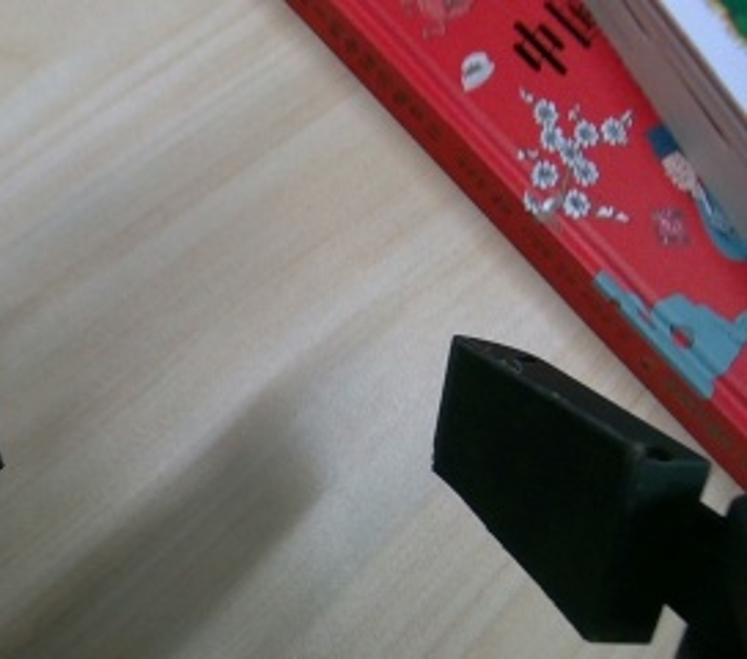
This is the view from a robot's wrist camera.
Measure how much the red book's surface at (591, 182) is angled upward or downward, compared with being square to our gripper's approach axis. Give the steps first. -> Normal (right, down, forward): (0.47, -0.23, -0.85)
Fingers: (-0.32, -0.30, 0.90)
Result: 31 degrees upward.
